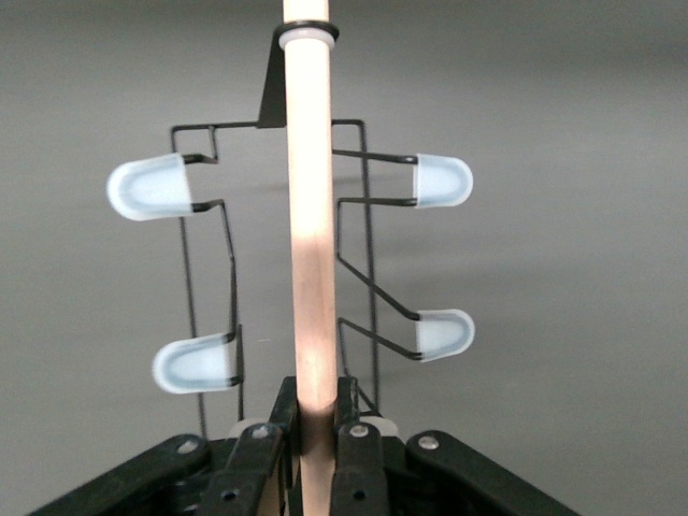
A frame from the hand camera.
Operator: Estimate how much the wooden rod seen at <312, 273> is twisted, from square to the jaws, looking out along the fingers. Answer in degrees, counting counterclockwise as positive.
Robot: 0
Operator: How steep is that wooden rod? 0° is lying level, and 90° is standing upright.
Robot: 1°
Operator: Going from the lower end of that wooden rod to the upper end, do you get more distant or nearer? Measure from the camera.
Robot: Nearer
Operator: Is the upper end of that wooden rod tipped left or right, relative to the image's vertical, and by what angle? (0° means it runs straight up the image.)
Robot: 2° left
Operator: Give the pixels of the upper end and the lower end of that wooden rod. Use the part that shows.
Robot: <306, 38> and <319, 515>
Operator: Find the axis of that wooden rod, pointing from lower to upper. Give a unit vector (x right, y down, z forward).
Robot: (-0.02, -0.99, -0.12)
